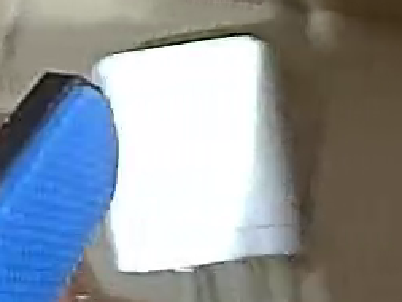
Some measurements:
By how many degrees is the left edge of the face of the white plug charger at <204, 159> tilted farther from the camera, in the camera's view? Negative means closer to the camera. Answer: 20
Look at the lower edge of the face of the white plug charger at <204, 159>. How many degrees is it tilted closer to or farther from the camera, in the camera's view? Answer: 5 degrees closer
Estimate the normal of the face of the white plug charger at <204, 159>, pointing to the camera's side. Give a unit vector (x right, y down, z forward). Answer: (-0.34, -0.09, -0.94)
